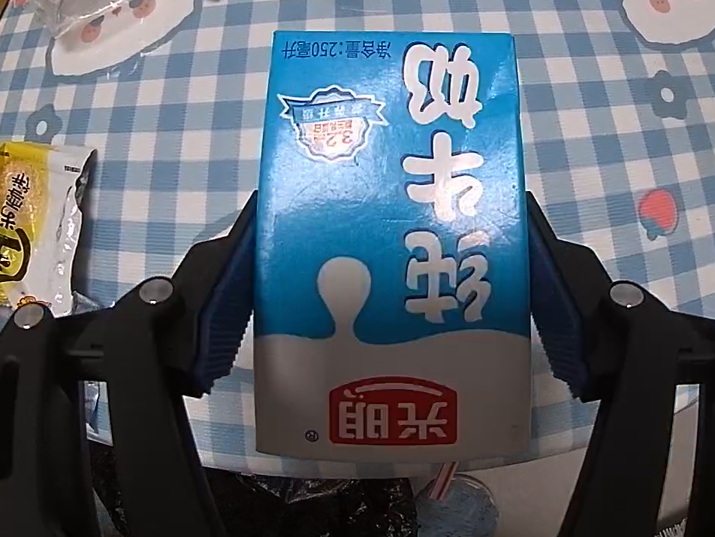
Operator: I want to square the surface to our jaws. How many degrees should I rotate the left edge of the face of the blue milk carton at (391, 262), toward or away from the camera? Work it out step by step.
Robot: Normal (right, down, forward): [-0.05, 0.01, -1.00]
Line between the fingertips: [1.00, 0.02, -0.08]
Result: turn it away from the camera by 2°
